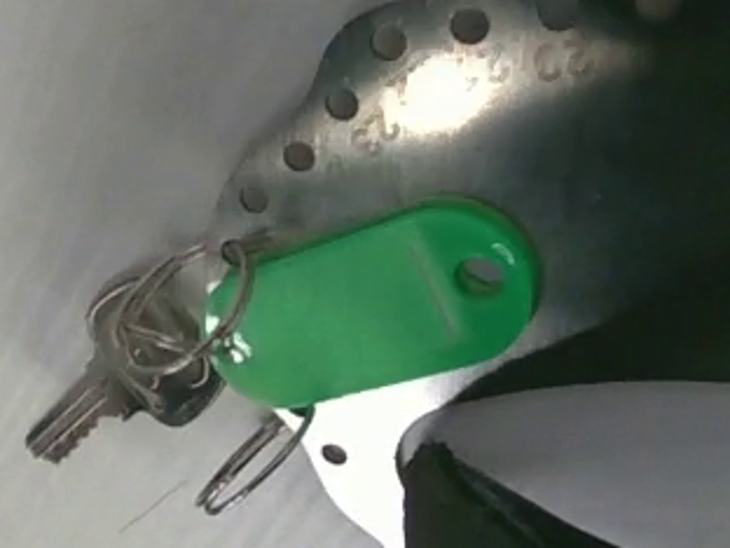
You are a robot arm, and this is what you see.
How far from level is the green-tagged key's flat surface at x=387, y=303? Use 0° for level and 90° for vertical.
1°

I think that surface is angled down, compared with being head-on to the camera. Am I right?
Yep

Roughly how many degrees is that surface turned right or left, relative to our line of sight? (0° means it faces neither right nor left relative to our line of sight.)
20° left

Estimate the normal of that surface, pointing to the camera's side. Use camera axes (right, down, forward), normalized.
(-0.32, 0.43, -0.84)

